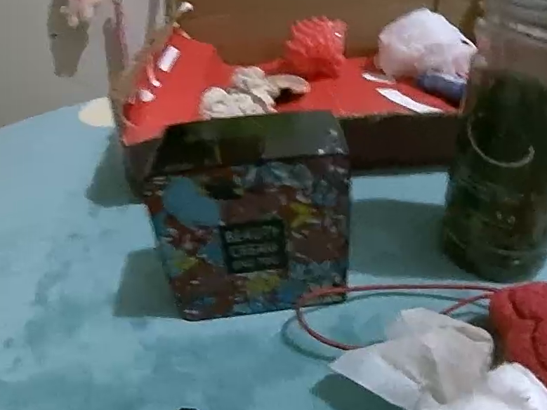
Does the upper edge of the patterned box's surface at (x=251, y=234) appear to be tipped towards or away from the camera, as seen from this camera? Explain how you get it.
Normal (right, down, forward): [0.06, 0.54, -0.84]
Result: Towards the camera

